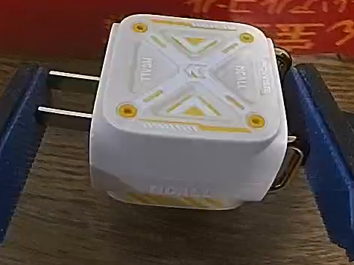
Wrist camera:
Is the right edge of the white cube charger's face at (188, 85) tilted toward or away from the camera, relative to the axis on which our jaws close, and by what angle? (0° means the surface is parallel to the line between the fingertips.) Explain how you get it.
Normal (right, down, forward): x=0.11, y=-0.53, z=-0.84
Line between the fingertips: x=1.00, y=0.00, z=0.04
Result: 4° away from the camera.
